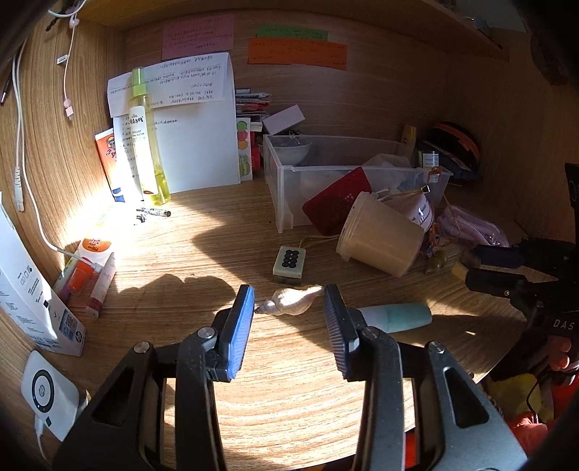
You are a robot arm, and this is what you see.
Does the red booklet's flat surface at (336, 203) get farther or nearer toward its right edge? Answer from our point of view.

farther

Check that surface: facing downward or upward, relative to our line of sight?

down

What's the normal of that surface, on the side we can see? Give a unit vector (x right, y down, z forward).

(0.10, 0.35, -0.93)

